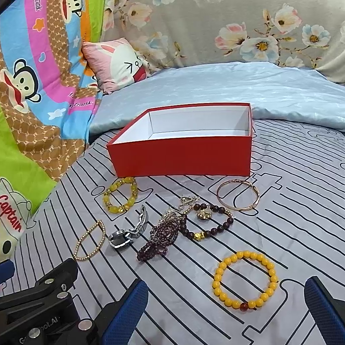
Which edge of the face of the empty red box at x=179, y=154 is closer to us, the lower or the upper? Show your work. Normal (right, down, forward): (-0.25, 0.58, -0.77)
Result: Upper.
